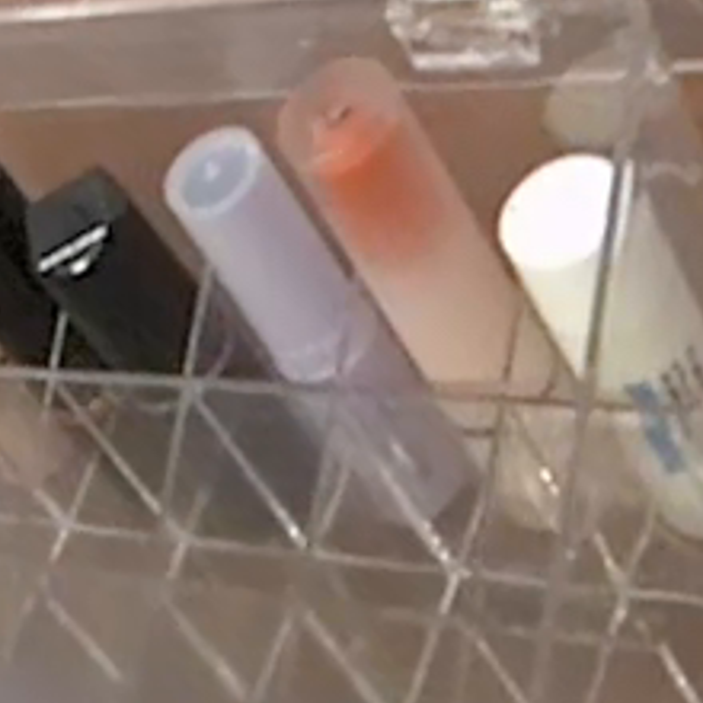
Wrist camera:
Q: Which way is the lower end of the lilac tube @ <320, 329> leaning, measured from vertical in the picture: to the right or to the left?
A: right
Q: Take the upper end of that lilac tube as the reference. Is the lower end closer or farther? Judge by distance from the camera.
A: farther
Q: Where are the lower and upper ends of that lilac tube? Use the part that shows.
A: <453, 520> and <190, 142>
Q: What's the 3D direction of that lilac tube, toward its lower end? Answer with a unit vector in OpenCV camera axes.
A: (0.50, 0.70, 0.51)
